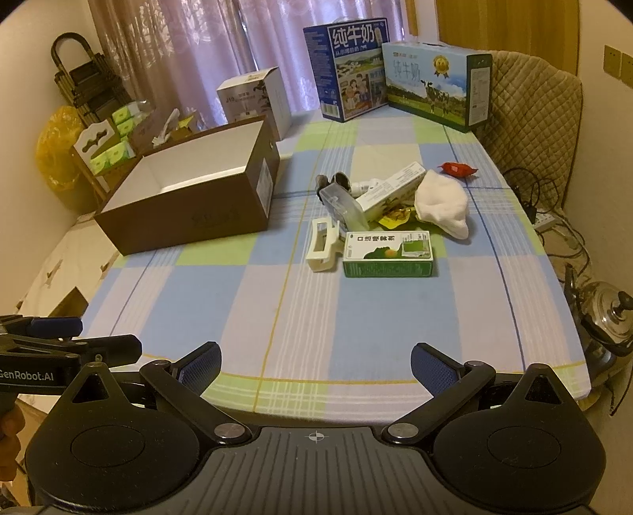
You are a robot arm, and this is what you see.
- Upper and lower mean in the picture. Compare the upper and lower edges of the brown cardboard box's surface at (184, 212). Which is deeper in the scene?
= the lower edge
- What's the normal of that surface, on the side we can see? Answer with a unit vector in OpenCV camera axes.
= (0.01, 0.75, -0.66)
